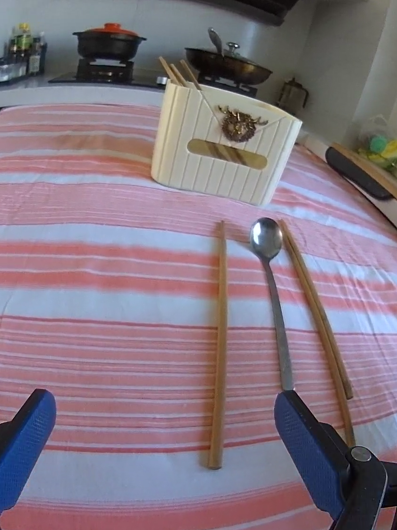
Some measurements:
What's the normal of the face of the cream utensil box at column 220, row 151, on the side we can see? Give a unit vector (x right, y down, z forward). [0.07, 0.65, -0.75]
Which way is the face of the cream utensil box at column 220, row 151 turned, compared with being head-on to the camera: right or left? right
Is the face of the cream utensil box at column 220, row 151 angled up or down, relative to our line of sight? down
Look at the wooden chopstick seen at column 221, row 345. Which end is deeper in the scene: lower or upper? upper
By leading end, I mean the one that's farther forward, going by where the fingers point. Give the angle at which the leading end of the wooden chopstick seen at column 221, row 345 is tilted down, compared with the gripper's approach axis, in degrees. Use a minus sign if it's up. -34
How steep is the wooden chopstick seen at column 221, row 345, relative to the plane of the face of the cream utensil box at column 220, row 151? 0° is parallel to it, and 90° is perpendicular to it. 82°
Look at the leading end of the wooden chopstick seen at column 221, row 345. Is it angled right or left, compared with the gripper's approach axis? right
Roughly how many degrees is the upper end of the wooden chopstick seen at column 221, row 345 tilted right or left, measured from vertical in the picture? right by 2°
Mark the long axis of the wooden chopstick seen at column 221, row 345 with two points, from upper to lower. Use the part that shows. column 222, row 221 and column 214, row 468
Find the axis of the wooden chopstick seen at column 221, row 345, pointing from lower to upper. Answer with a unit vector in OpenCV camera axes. [0.06, -0.63, 0.77]
